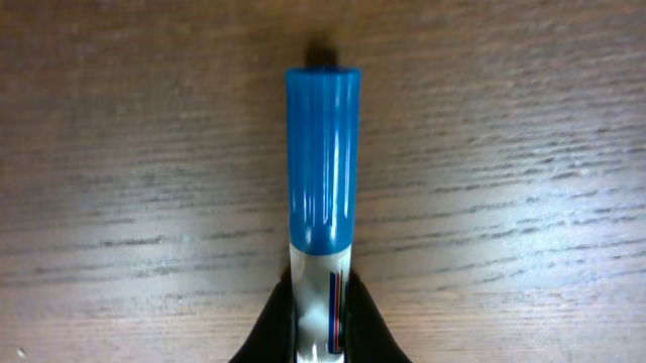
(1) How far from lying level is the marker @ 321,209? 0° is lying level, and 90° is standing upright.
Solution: 5 degrees.
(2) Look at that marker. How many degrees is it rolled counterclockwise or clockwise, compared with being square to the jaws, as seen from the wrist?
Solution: 0 degrees.
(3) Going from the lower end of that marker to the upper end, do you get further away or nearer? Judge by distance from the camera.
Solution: Nearer.
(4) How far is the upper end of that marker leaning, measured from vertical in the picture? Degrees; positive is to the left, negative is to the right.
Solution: -1
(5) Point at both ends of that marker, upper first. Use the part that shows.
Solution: 323,66 and 320,362
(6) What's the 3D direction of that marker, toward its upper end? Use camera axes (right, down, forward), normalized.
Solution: [0.01, -0.93, -0.37]
